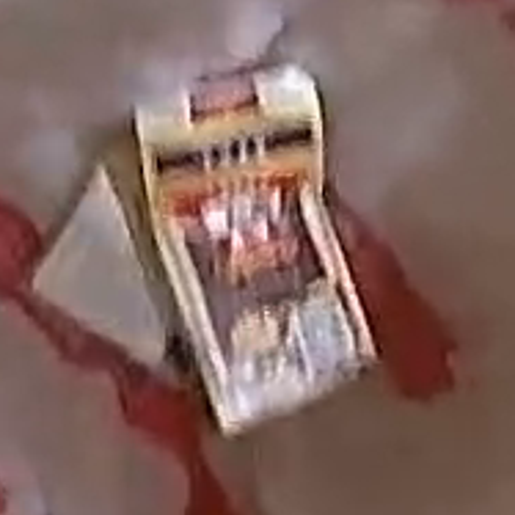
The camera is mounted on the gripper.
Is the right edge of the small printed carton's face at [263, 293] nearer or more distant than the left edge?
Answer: more distant
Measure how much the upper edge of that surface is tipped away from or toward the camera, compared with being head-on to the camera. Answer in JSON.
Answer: {"direction": "toward", "degrees": 5}
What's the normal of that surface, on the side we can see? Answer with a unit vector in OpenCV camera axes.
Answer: (0.29, 0.06, -0.96)
